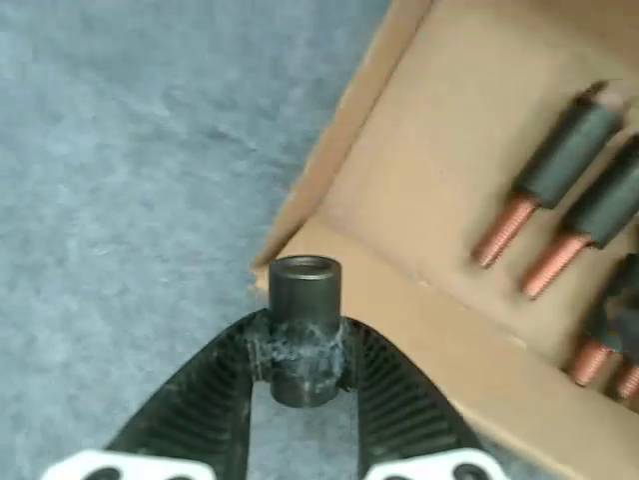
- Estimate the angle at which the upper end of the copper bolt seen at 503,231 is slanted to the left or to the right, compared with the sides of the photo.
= 37° right.
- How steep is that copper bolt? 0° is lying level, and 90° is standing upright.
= 3°.
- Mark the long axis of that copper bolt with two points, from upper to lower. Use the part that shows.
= 529,196 and 478,265
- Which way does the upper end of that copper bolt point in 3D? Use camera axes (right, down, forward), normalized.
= x=0.52, y=-0.82, z=-0.23
